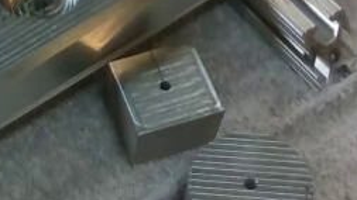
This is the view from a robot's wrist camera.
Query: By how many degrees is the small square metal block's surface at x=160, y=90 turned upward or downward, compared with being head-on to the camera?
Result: 32° up
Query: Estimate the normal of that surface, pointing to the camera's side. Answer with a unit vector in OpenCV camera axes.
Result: [0.06, -0.51, -0.86]
